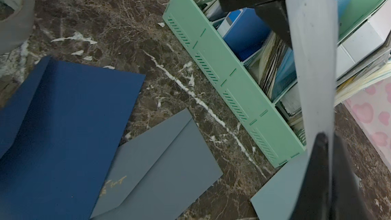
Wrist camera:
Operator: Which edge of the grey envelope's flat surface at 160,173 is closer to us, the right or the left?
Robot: the left edge
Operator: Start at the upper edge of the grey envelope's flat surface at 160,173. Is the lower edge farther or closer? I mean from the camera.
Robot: closer
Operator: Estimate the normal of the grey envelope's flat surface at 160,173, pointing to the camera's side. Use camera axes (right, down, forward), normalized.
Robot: x=0.30, y=-0.32, z=-0.90
